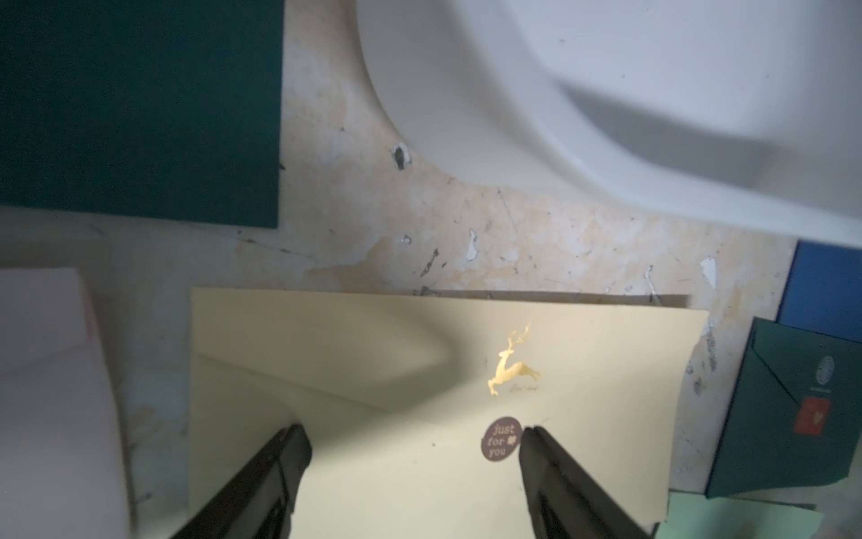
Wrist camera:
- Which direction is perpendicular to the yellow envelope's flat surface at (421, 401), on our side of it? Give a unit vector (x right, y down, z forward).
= [0.37, 0.12, -0.92]
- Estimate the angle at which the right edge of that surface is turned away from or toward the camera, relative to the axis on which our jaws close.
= Away by 20°.
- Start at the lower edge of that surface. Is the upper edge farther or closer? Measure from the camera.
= Closer.
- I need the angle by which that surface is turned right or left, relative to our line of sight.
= Right by 23°.
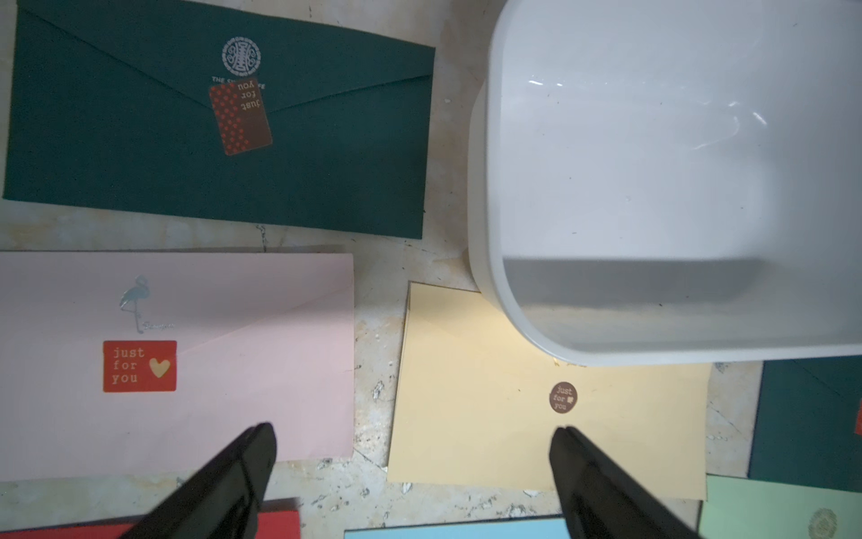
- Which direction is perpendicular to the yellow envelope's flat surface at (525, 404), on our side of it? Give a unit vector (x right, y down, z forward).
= [0.18, 0.00, -0.98]
